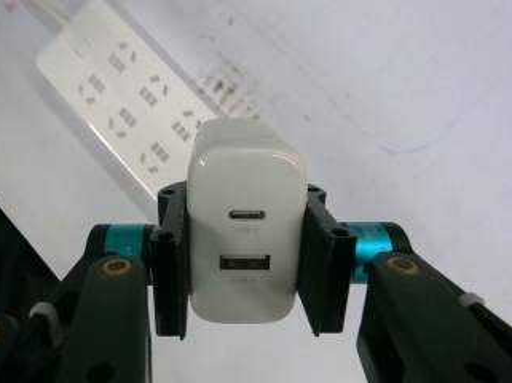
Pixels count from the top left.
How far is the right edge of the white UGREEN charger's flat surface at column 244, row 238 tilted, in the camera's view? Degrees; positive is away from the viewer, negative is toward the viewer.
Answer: 7
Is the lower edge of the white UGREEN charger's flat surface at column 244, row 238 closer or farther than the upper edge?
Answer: Farther
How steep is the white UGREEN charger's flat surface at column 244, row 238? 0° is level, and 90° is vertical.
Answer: 20 degrees
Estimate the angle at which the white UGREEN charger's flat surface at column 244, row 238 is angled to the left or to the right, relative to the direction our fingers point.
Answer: 1 degree to the left
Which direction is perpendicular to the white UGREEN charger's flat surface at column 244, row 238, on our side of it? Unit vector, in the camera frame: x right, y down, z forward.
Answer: x=0.14, y=0.30, z=-0.94
